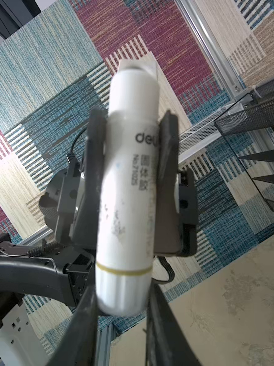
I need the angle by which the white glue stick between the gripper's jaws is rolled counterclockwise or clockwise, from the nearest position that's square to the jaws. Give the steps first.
Ends: upper (137, 60); lower (120, 316)
Axis, lower to upper (right, down, forward): [0.07, -1.00, 0.04]
Fingers: [-0.07, -0.47, 0.88]
Result: Clockwise by 5 deg

